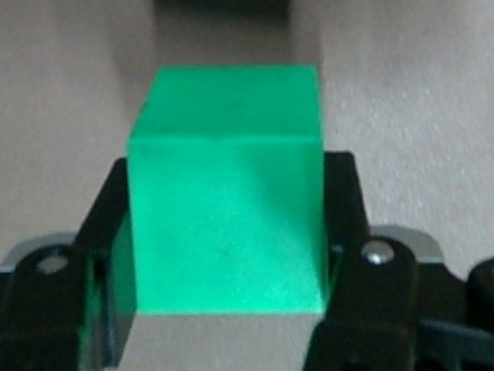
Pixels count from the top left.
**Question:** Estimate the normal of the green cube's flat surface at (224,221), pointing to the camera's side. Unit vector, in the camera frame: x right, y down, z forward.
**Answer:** x=-0.04, y=0.36, z=-0.93

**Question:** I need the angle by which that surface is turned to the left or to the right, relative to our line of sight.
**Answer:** Left by 4 deg.

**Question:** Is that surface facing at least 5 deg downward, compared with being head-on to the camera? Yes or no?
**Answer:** Yes.

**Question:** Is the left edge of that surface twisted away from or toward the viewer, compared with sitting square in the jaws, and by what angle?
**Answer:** 0 deg.

